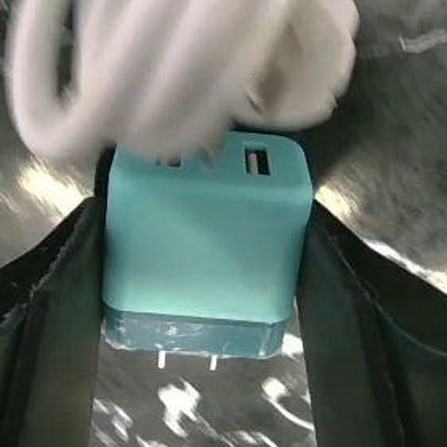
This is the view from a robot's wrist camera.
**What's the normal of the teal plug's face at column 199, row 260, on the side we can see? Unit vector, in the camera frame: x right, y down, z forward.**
x=0.04, y=0.49, z=-0.87

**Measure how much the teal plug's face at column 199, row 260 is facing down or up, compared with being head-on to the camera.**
33 degrees down

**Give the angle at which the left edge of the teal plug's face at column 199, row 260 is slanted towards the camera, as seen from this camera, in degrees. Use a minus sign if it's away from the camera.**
1

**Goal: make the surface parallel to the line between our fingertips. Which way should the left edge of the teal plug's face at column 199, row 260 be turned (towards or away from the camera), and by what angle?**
turn it 1 degree away from the camera

